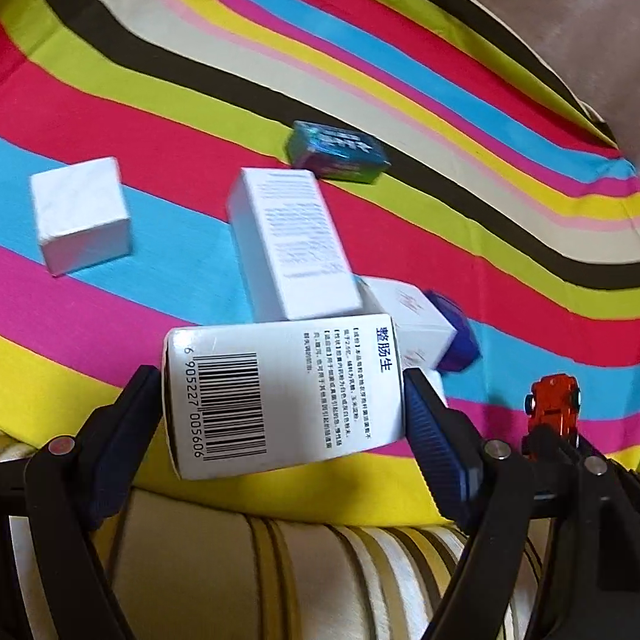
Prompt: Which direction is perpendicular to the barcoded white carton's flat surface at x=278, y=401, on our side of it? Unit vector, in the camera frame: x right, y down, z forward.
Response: (0.34, -0.18, -0.92)

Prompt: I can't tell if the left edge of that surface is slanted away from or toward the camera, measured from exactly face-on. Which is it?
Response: Toward

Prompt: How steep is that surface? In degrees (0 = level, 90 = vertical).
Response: 13°

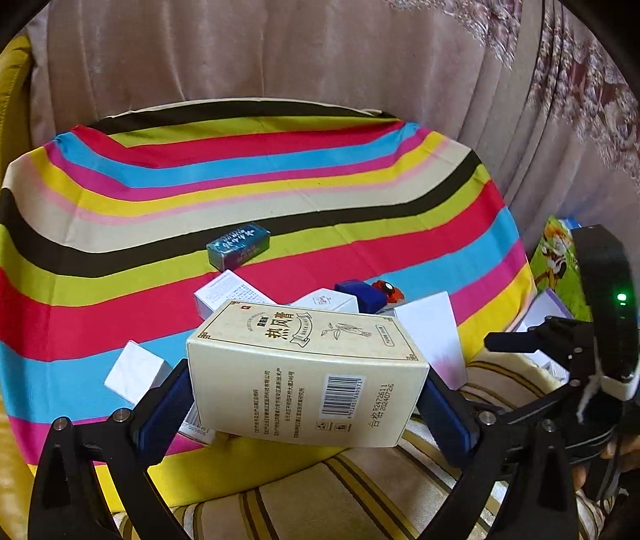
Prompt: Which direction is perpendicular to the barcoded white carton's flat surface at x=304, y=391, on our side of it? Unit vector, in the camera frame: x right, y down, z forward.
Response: (0.02, 0.14, -0.99)

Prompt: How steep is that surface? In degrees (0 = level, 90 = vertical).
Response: 56°

